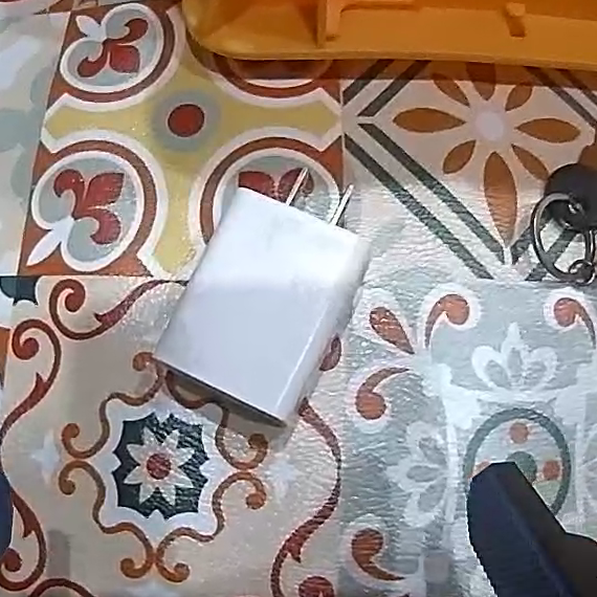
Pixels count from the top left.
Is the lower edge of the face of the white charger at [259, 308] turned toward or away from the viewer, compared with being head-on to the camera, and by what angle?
Toward by 12 degrees.
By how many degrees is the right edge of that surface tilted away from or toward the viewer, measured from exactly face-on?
Toward by 4 degrees.
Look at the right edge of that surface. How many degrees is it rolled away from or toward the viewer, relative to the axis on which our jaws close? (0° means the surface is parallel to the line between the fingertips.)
Toward by 6 degrees.
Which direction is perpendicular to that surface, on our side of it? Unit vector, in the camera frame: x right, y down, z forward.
(0.00, -0.23, -0.97)
